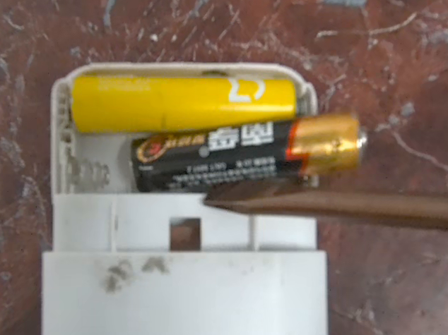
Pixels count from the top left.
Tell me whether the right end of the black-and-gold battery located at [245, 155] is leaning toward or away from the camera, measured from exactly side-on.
Toward.
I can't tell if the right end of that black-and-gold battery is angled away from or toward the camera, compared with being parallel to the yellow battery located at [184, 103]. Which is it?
Toward.
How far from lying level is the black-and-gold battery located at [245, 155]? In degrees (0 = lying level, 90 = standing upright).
5°.
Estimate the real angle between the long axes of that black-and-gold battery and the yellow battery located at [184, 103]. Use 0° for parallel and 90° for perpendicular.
12°.
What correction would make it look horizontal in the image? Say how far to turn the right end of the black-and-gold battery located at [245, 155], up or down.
Turn it down by 5°.
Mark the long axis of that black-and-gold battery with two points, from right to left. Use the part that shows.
[365, 144] and [132, 165]
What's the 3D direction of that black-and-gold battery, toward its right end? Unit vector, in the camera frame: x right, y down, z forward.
x=0.97, y=-0.07, z=-0.22
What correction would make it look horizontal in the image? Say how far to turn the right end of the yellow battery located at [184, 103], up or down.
Turn it down by 3°.
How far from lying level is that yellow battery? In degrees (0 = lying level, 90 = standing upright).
8°.
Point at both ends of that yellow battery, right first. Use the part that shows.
[296, 98] and [71, 108]
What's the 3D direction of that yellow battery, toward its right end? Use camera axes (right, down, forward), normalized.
x=1.00, y=-0.03, z=-0.01
